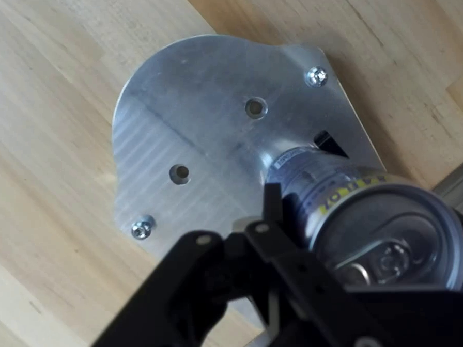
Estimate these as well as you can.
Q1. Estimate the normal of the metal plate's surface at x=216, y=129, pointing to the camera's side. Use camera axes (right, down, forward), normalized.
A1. (-0.04, 0.15, -0.99)

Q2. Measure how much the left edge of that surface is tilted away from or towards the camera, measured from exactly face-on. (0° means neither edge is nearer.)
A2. 4 deg away from the camera

